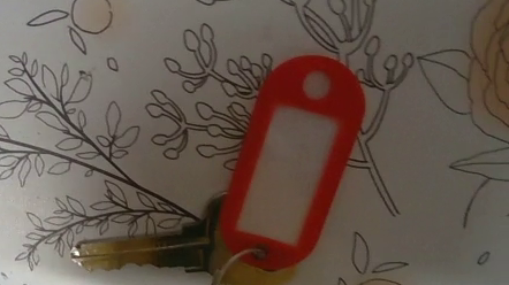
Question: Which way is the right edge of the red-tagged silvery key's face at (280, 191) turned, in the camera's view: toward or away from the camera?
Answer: away

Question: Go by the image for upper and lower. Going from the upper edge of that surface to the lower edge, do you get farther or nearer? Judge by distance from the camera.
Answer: farther

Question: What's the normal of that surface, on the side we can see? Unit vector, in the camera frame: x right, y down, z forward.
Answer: x=0.15, y=0.18, z=-0.97

